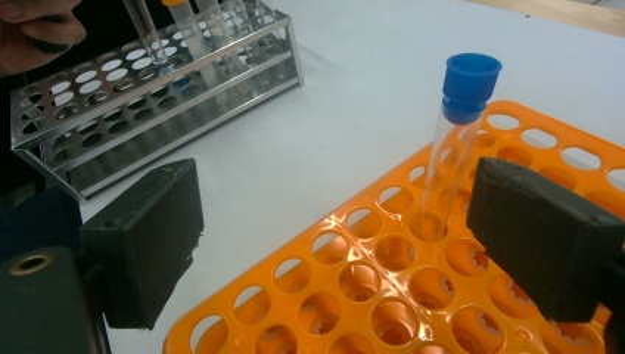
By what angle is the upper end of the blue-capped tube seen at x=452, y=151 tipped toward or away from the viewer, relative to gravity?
1° away from the viewer
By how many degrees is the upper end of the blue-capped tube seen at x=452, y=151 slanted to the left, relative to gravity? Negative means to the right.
-1
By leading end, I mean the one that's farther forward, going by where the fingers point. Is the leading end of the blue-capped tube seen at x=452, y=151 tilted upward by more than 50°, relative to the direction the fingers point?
No
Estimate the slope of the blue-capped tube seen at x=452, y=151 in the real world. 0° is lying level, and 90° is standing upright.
89°
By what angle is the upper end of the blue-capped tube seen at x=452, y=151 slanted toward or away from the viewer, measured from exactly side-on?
47° toward the viewer
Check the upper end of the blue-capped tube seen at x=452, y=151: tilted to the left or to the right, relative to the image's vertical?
To the right
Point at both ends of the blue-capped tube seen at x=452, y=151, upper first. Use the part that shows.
x=477, y=53 and x=429, y=240
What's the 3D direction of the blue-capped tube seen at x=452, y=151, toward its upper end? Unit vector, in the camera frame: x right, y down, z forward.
(-0.14, -0.66, -0.74)
